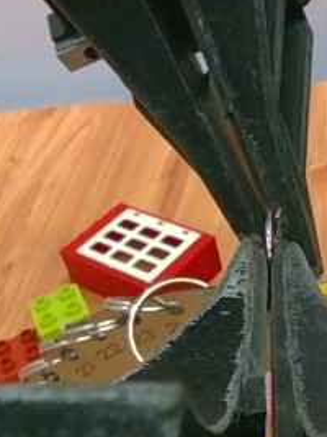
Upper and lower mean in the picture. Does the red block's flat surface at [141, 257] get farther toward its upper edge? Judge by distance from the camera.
Yes

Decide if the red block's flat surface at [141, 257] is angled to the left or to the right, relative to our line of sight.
Left

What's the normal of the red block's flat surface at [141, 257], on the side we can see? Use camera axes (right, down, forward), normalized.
[-0.23, -0.78, -0.58]

